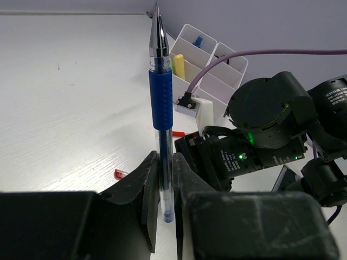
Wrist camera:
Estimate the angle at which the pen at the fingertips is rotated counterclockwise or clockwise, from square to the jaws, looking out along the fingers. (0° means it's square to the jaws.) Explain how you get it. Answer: Ends: upper (156,2); lower (168,222)
Axis, lower to upper (right, down, forward): (-0.02, -0.82, -0.58)
Fingers: (0.00, -0.77, 0.64)
Result: 0°
